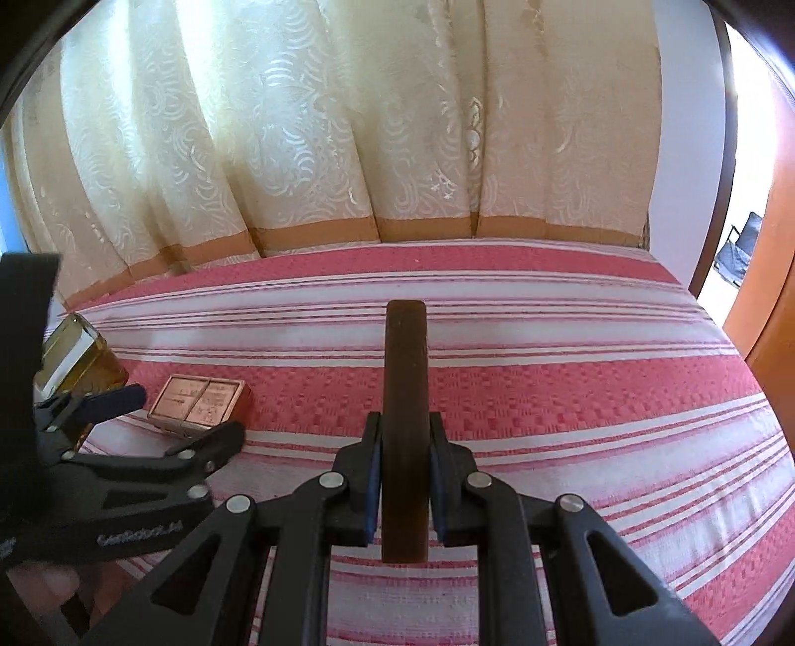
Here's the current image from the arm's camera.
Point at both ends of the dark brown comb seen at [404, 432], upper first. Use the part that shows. [405, 299] and [403, 563]
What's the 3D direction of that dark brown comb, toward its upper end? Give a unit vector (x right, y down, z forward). x=0.02, y=-0.91, z=0.41
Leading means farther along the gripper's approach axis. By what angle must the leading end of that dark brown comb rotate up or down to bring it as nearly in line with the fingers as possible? turn it down by 55 degrees
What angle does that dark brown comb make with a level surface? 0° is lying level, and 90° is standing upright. 26 degrees
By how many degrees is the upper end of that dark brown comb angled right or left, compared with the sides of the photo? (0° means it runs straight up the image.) right by 1 degree
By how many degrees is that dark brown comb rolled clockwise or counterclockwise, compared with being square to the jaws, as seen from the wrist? clockwise by 1 degree
